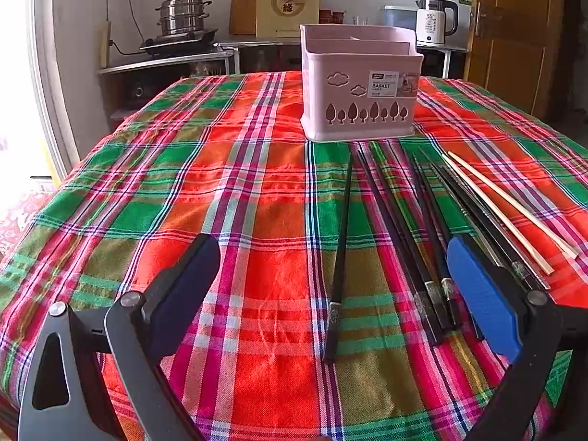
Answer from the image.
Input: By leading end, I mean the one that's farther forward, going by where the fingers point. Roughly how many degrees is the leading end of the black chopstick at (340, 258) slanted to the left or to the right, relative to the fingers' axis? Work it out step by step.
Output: Ends: upper (350, 150); lower (328, 364)
Axis, lower to upper (right, down, forward): x=0.20, y=-0.65, z=0.73
Fingers: x=0.12, y=-0.48, z=0.87
Result: right by 6 degrees
